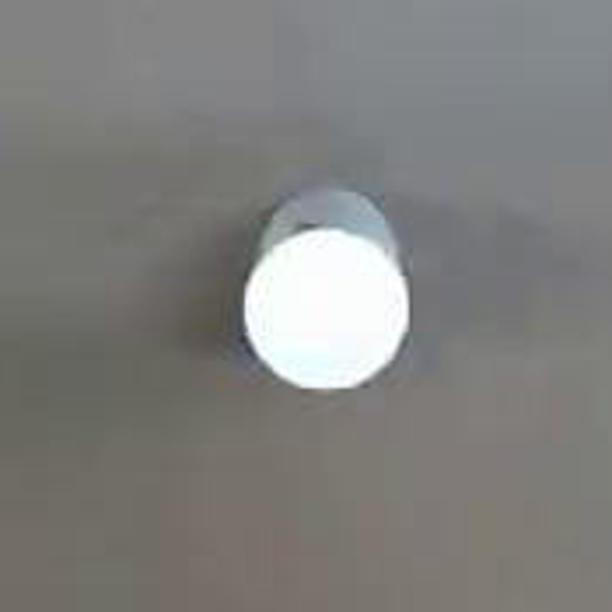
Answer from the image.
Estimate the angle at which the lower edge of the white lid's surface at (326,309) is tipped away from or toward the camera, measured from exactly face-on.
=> 7 degrees away from the camera
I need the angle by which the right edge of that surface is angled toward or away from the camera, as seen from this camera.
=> 7 degrees toward the camera
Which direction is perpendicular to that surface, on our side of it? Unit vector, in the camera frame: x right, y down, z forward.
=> [-0.14, 0.12, -0.98]
